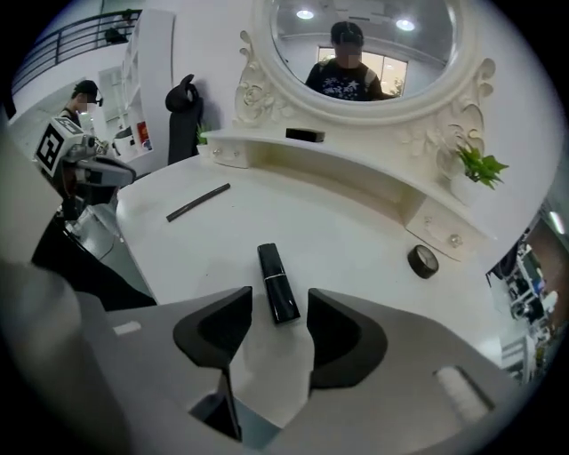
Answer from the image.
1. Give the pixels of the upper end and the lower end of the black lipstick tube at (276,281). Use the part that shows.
(266,244) and (288,321)
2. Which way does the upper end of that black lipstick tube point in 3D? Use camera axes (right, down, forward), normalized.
x=-0.29, y=-0.73, z=0.62
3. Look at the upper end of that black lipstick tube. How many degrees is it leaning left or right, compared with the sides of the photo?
16 degrees left.
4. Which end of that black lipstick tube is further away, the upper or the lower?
The upper end.
